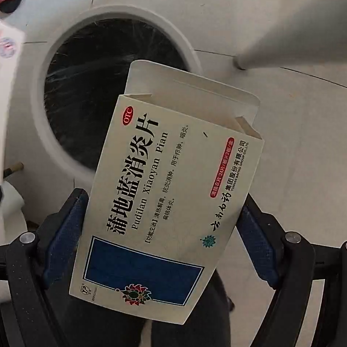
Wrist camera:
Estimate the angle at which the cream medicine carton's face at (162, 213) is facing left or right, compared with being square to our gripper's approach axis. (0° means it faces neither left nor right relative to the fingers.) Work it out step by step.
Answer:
Normal (right, down, forward): [0.08, 0.19, -0.98]
Fingers: [-0.06, -0.43, 0.90]
Result: 1° right
